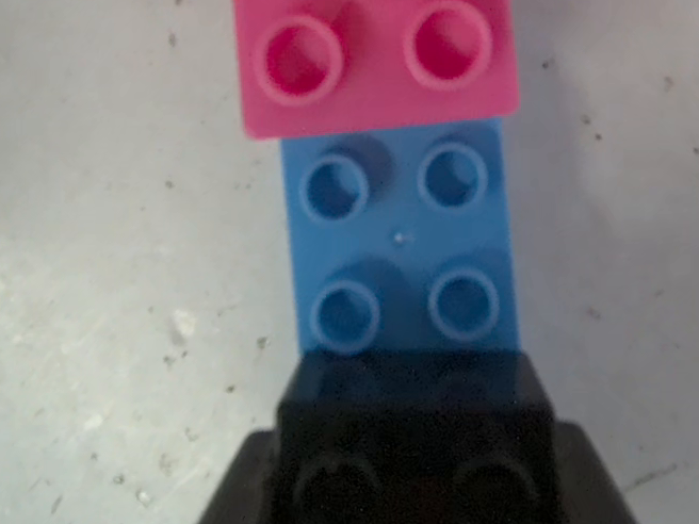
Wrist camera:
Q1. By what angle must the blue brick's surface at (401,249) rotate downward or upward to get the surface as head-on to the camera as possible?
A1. Turn it 12° up

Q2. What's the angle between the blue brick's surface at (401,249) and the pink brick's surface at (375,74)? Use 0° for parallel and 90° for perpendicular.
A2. 4°

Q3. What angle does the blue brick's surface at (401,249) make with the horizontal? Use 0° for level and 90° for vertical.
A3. 3°

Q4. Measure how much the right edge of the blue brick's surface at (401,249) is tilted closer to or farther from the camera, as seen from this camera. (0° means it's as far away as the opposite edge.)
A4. 2° closer

